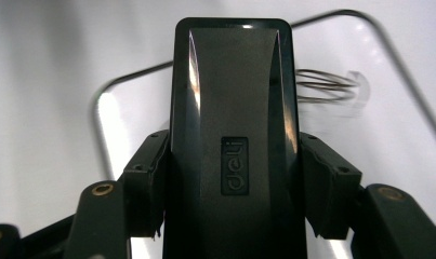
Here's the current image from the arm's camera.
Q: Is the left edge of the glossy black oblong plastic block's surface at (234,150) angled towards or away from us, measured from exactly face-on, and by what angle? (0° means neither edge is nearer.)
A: 5° towards
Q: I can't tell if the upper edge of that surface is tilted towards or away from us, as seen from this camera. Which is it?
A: away
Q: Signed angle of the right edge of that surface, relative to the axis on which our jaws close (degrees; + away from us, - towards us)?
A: -2
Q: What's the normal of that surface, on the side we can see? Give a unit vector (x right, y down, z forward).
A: x=0.01, y=-0.24, z=-0.97
